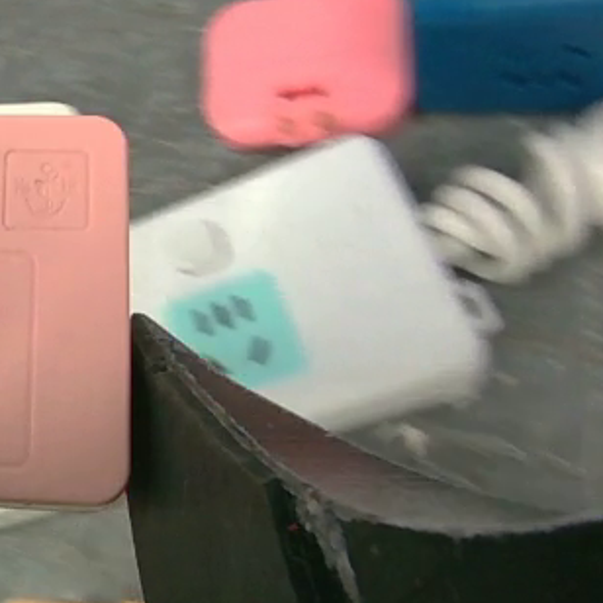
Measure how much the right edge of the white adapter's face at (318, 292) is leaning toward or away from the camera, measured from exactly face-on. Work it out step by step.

Normal (right, down, forward): x=-0.13, y=-0.31, z=-0.94
Result: 7 degrees toward

